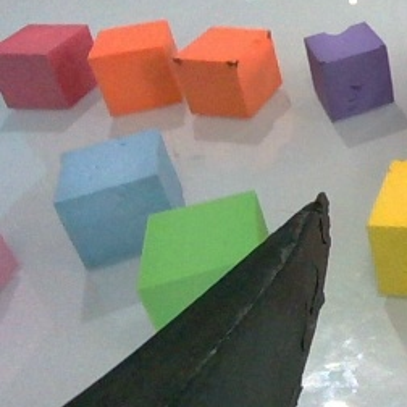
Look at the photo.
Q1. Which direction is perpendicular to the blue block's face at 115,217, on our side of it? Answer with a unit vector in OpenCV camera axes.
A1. (0.10, 0.62, -0.78)

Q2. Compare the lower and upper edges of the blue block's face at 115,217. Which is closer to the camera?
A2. Upper

